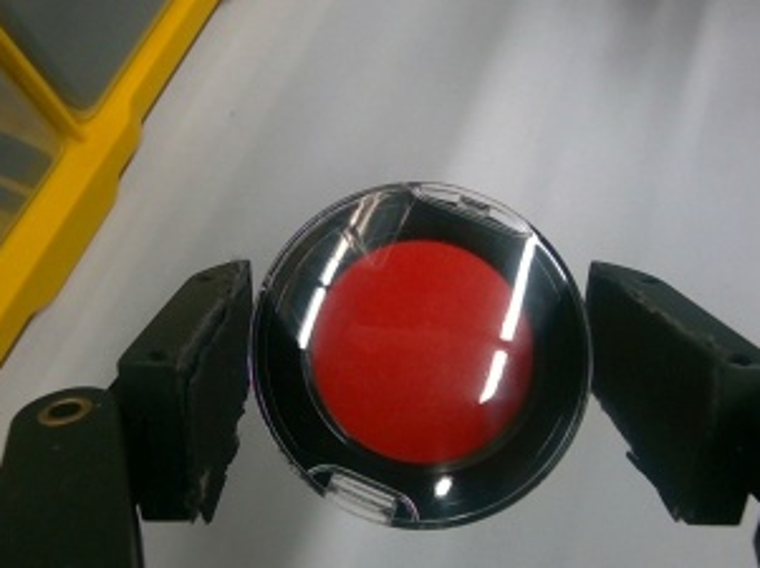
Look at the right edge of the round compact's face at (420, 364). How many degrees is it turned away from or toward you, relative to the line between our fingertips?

0°

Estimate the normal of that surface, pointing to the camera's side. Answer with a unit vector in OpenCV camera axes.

(0.02, -0.21, -0.98)

